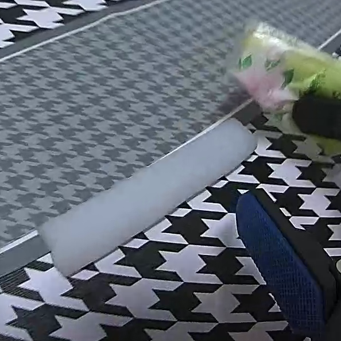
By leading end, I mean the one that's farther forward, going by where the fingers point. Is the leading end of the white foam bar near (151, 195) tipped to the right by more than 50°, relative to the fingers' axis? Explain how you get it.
Ends: right (248, 127); left (48, 255)
Axis, left to right (right, down, forward): [0.74, -0.48, 0.47]
Fingers: [-0.22, -0.48, 0.85]
Result: yes
